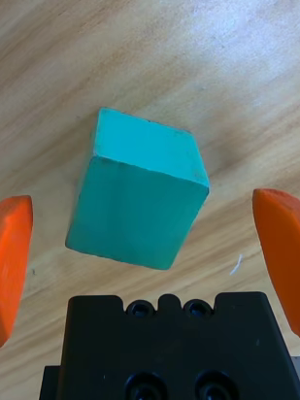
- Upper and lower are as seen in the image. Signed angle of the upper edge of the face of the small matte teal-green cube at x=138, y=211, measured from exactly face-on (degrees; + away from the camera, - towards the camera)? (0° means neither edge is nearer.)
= -35
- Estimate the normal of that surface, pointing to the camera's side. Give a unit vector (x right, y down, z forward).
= [0.06, 0.56, -0.83]
